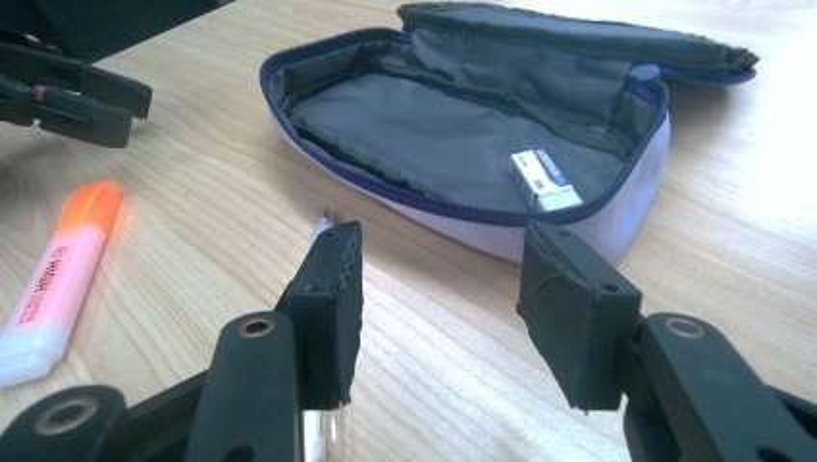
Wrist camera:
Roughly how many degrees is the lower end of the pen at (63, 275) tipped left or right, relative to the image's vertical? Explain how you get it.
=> Ends: lower (19, 386); upper (100, 178)
Result: Left by 21°
